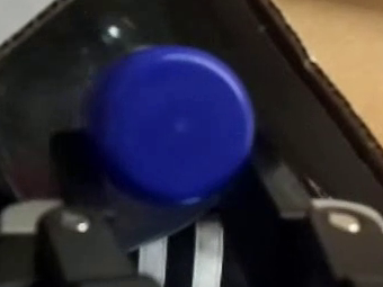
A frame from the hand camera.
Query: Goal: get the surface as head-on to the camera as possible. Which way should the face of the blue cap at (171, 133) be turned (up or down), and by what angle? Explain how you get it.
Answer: Normal (right, down, forward): [0.24, 0.05, -0.97]
Result: turn it 2° up
